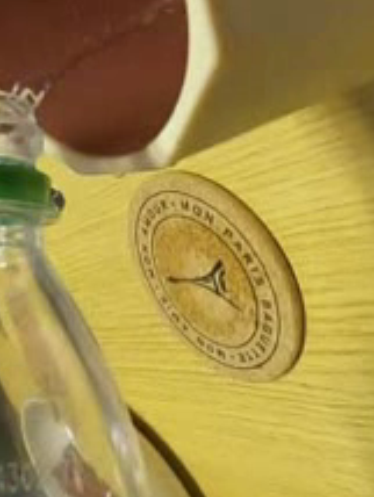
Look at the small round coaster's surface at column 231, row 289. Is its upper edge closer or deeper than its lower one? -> Closer.
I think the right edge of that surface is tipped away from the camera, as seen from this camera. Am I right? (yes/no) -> No.
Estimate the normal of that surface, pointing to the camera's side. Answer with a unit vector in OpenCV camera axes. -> [-0.75, 0.38, -0.54]
